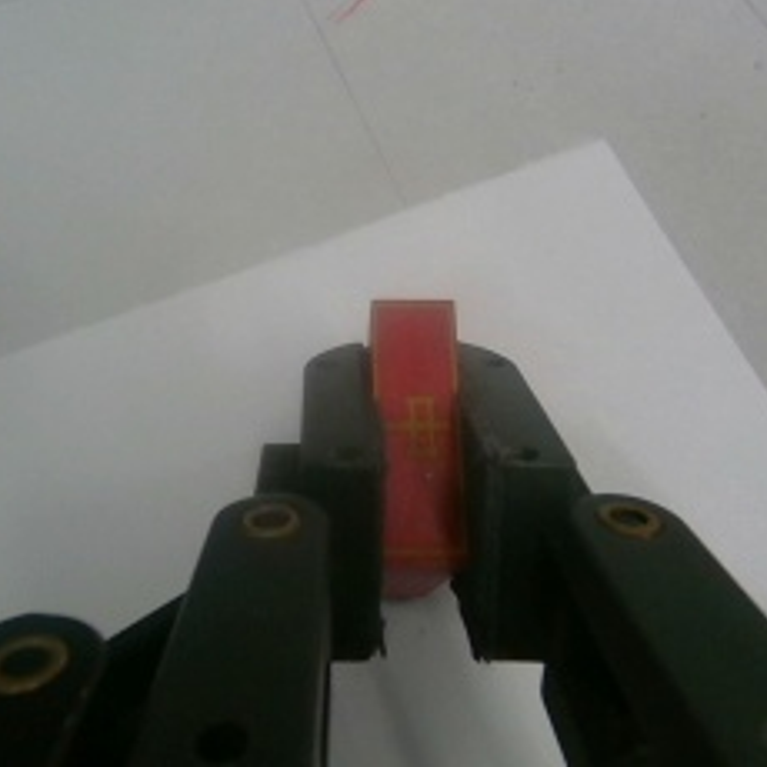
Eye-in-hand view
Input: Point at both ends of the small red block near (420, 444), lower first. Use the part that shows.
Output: (431, 595) and (409, 299)
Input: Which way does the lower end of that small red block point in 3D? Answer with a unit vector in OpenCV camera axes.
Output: (0.05, 0.94, -0.34)
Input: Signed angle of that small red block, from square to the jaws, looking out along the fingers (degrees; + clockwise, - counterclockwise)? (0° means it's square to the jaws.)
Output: -2
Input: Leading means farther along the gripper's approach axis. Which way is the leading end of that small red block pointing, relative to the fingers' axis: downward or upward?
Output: Upward
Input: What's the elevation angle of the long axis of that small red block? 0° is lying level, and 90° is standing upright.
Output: 3 degrees
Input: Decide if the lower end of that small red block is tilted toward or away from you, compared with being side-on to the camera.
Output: Toward me
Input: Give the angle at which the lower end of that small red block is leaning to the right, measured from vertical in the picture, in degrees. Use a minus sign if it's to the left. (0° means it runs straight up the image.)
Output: 4
